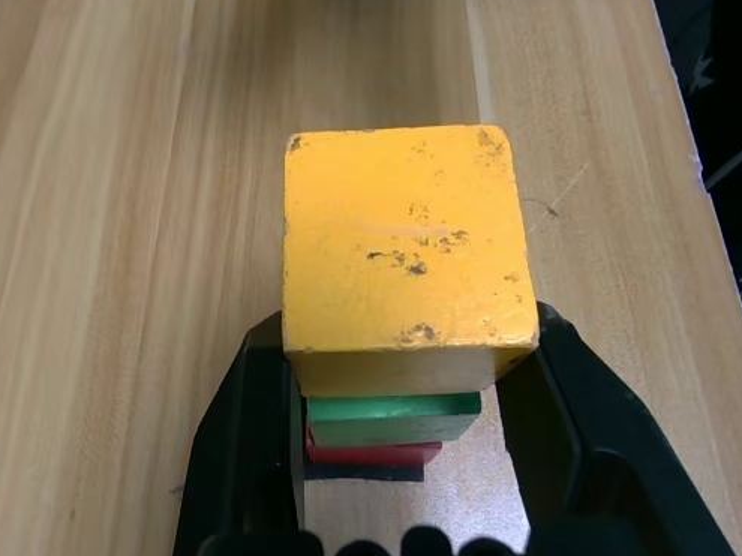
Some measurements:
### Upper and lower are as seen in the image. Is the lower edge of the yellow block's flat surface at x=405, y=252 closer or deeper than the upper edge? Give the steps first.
Normal (right, down, forward): x=0.04, y=-0.38, z=-0.92
Result: Closer

